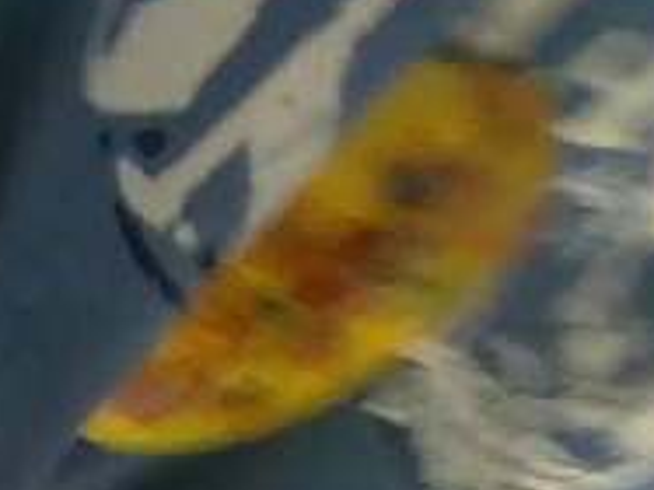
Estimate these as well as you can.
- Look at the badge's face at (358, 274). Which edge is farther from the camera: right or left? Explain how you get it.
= Normal (right, down, forward): [0.23, 0.69, -0.68]
Result: Right.
